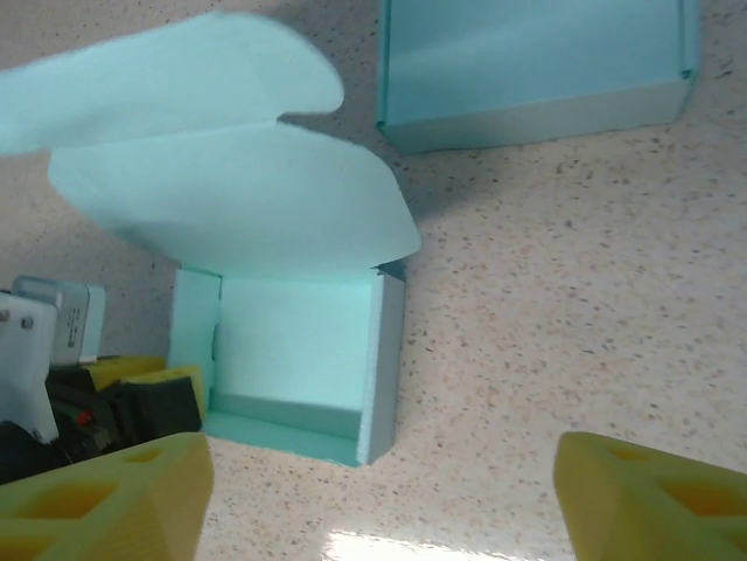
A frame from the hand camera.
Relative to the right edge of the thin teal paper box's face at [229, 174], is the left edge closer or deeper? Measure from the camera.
Deeper
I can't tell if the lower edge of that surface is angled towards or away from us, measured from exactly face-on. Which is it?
Away
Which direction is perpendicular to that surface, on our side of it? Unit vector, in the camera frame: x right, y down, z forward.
x=-0.22, y=0.87, z=-0.45
